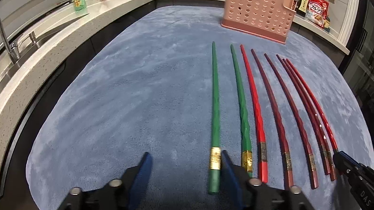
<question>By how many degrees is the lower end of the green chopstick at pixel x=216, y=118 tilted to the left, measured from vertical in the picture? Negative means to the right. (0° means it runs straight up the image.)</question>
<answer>0</answer>
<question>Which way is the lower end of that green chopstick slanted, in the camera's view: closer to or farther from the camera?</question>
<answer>closer</answer>
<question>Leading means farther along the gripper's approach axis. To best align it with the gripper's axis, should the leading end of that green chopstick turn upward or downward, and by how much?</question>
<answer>turn it down by 40 deg</answer>
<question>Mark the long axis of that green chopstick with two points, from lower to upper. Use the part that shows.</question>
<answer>x=212, y=194 and x=213, y=41</answer>
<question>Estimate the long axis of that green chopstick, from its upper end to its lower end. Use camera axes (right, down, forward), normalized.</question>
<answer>x=-0.11, y=0.76, z=-0.63</answer>
